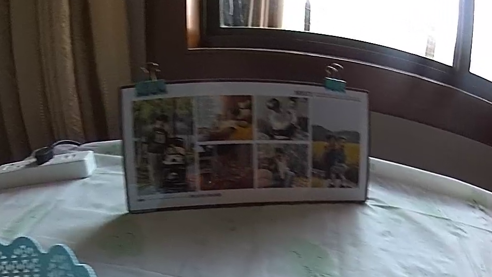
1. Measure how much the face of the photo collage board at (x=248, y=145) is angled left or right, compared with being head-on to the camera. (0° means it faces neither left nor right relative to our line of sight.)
11 deg right.
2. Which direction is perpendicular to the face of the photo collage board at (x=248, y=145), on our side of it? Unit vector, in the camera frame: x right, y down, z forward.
x=0.18, y=-0.01, z=-0.98
